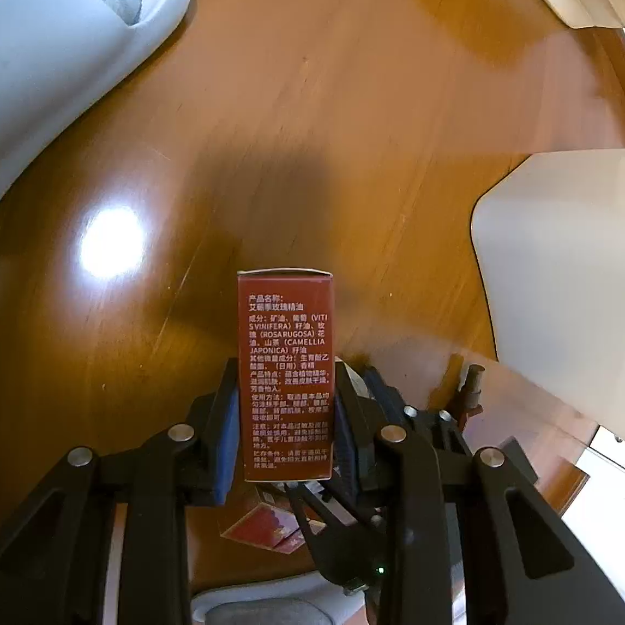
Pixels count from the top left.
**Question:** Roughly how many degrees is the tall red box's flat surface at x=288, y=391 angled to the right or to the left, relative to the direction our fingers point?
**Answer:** 1 degree left

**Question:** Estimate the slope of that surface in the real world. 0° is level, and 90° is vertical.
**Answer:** 27 degrees

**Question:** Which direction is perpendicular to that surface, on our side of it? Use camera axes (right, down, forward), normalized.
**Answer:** [0.09, -0.04, -0.99]

